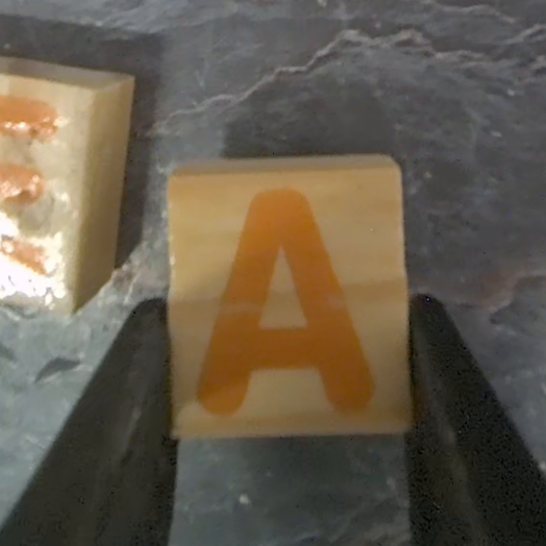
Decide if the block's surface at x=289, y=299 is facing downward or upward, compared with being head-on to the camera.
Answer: Down.
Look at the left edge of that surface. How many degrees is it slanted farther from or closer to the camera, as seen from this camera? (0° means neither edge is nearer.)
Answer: 2 deg farther.
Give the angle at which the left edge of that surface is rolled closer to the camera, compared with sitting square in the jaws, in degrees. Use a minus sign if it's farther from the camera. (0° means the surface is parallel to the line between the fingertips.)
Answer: -2
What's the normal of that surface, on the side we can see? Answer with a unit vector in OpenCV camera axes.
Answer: x=-0.06, y=0.24, z=-0.97
